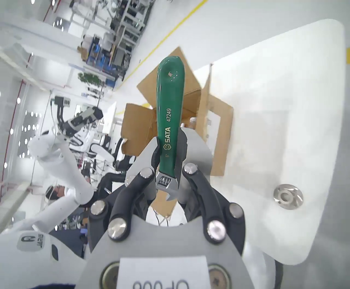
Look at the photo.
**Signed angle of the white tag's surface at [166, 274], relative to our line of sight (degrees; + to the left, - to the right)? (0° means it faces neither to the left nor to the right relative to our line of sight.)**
0

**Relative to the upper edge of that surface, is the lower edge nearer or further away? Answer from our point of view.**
nearer

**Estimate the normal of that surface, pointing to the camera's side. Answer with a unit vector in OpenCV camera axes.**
x=0.03, y=-0.83, z=-0.55

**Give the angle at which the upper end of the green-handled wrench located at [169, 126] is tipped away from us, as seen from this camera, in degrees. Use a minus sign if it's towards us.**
-29

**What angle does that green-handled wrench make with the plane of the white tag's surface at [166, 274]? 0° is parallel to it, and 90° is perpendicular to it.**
86°

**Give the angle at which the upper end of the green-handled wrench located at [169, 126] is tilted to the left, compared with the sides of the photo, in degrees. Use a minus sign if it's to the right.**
-4

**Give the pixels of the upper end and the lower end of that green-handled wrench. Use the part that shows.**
[173, 56] and [165, 192]

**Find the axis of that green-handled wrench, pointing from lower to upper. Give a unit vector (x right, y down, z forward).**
x=0.08, y=-0.86, z=-0.50

